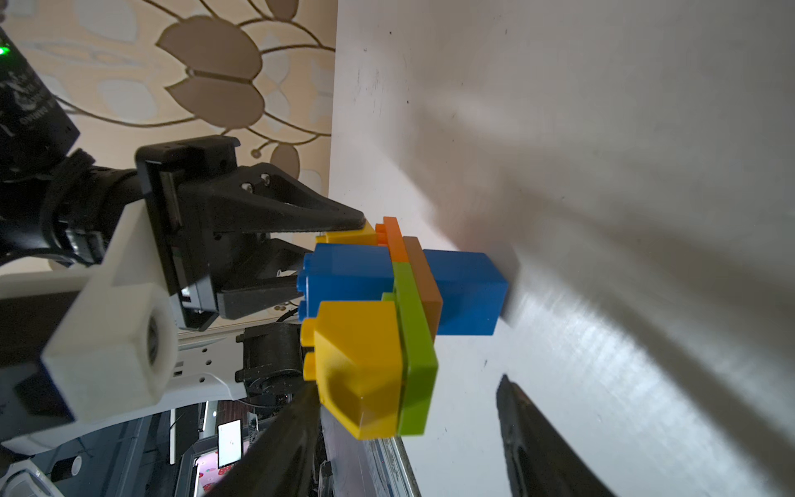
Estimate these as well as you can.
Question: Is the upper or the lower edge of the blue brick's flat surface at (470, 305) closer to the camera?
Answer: Upper

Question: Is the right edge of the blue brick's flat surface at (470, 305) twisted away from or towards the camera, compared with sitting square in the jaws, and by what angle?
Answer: Away by 7°

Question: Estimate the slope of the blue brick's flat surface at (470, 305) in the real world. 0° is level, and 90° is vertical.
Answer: 69°

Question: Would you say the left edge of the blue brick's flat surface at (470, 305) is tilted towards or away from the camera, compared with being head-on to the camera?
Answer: Towards

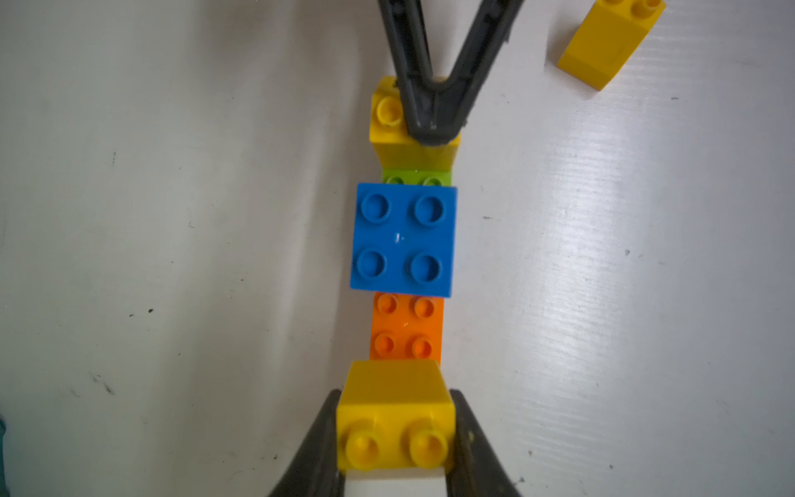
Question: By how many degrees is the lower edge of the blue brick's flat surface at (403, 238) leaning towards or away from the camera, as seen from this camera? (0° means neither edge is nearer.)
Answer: Away by 2°

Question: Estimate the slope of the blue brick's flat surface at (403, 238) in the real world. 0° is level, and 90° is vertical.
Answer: 7°

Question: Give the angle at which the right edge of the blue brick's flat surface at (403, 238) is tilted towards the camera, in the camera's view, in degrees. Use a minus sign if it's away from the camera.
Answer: 7

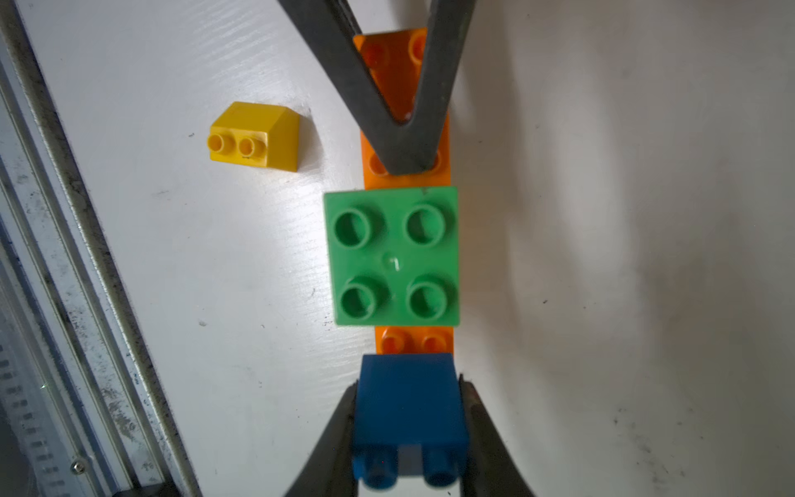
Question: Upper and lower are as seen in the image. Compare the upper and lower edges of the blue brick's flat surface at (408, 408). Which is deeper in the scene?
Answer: Upper

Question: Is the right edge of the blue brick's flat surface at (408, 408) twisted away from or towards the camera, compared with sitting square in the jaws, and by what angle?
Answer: Towards by 2°

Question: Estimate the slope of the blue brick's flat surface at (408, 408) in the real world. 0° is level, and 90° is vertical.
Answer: 70°

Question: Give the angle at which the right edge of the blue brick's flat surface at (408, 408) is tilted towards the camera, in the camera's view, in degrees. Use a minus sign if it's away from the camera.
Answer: 1

